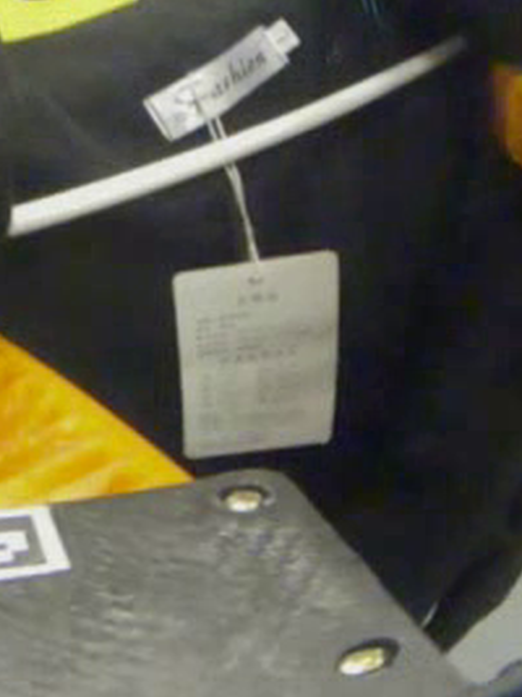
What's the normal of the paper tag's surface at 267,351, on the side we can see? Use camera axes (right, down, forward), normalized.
(0.25, 0.40, -0.88)
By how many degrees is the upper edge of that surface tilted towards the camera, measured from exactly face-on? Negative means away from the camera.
25
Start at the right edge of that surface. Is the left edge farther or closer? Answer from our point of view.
Closer.
